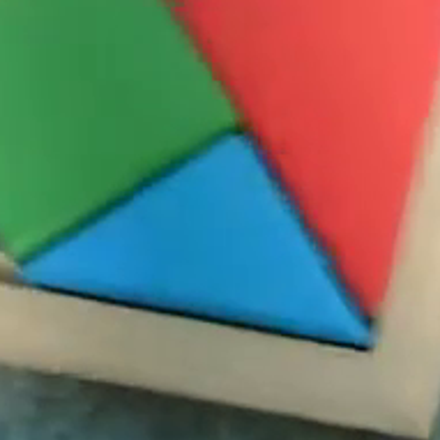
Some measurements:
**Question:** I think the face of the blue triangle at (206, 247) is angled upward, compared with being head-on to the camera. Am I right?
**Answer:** Yes

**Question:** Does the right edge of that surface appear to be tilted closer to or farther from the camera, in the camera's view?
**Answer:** Closer

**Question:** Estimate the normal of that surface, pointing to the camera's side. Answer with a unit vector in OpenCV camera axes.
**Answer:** (-0.28, -0.29, -0.91)

